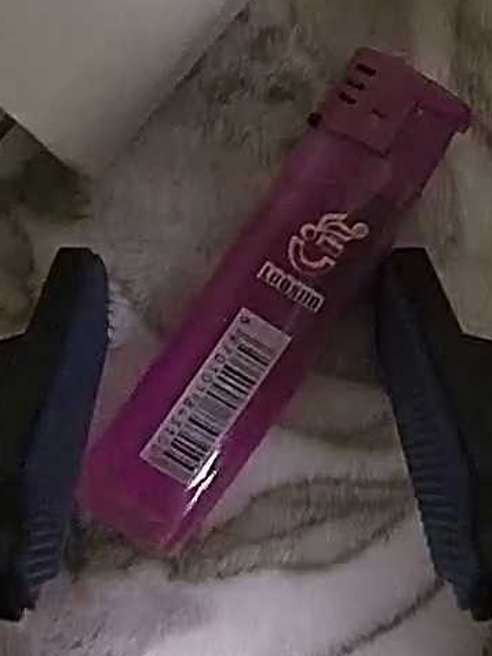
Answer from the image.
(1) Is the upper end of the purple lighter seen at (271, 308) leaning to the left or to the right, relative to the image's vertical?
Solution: Right.
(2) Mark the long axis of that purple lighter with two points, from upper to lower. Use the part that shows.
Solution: (421, 69) and (112, 538)
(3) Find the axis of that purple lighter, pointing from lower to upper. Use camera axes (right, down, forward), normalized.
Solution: [0.55, -0.84, -0.03]
